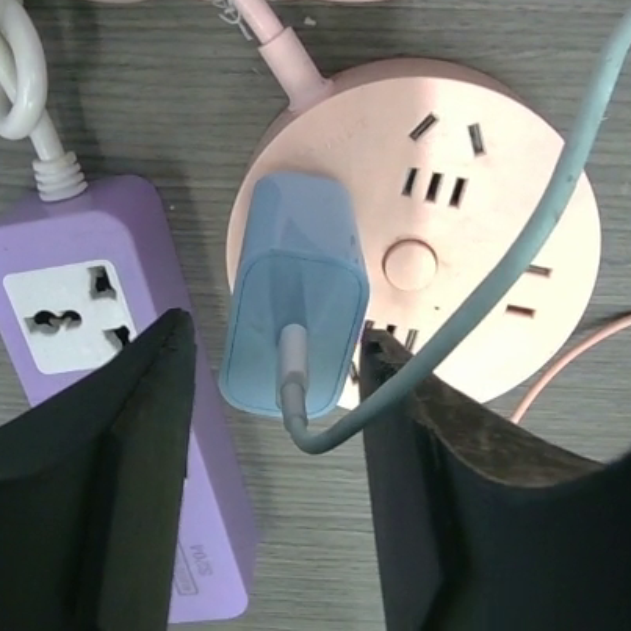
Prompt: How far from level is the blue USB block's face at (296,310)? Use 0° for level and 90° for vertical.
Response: 7°.

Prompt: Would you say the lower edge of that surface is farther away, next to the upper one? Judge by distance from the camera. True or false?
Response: True.

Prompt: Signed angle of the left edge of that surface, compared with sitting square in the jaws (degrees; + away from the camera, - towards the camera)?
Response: 2

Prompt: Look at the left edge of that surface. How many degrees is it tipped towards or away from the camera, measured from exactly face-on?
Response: Away by 1°.

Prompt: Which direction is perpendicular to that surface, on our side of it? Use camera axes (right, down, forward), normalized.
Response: [0.00, 0.38, -0.92]

